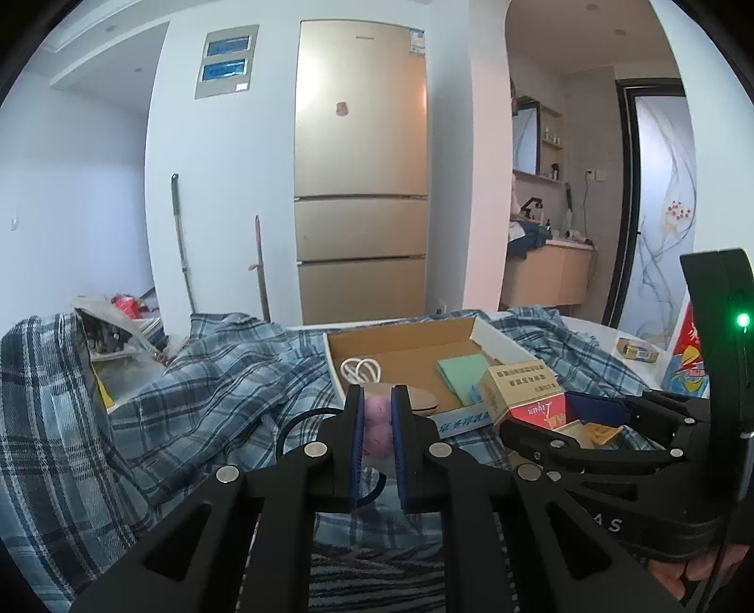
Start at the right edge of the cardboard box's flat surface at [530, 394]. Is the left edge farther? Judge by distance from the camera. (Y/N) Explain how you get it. Normal (right, down, forward): [0.11, -0.78, -0.62]
Result: N
